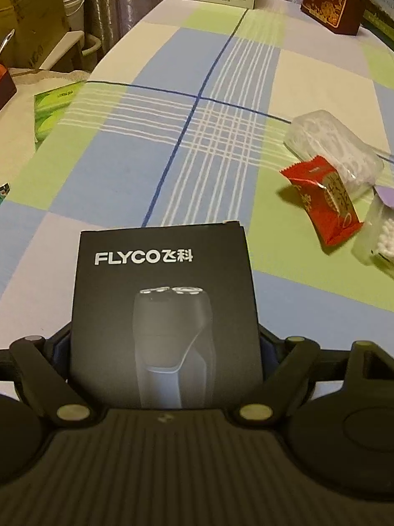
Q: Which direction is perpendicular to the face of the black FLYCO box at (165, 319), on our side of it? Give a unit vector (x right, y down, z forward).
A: [0.04, -0.48, -0.88]
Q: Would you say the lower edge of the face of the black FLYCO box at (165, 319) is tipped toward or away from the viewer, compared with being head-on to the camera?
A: Toward
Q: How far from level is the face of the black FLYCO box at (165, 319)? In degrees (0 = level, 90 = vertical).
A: 5 degrees
